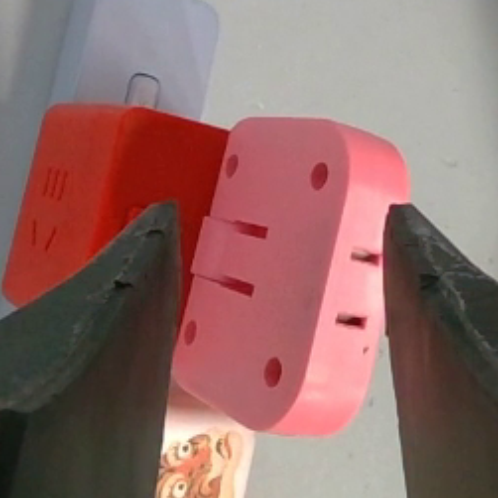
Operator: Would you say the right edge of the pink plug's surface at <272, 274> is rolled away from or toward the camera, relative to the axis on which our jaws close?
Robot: toward
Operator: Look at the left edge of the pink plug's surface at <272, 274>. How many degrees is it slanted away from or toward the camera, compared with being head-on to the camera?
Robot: away by 53°
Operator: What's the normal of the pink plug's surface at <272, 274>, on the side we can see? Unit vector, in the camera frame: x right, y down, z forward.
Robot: [-0.80, -0.18, -0.57]
